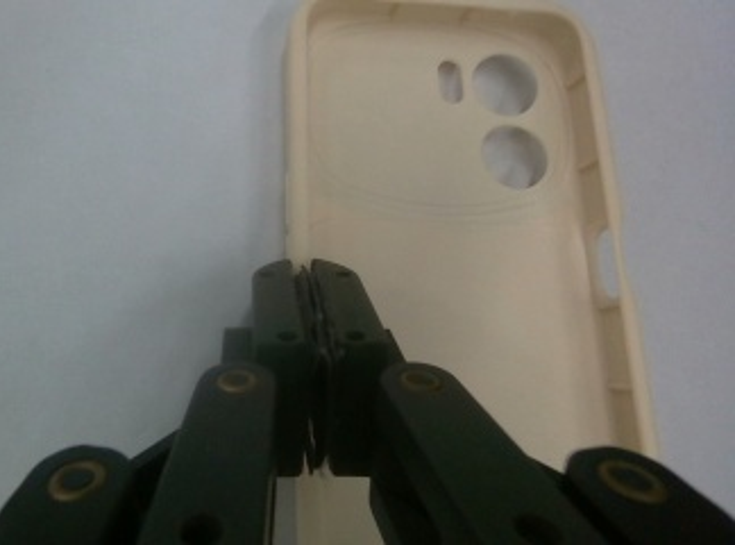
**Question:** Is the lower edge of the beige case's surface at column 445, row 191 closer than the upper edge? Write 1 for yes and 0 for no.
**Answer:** 1

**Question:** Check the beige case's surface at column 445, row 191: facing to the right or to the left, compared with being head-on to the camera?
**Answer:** to the right

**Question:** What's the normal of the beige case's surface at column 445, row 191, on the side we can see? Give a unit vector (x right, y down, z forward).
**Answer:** [0.34, -0.16, -0.93]

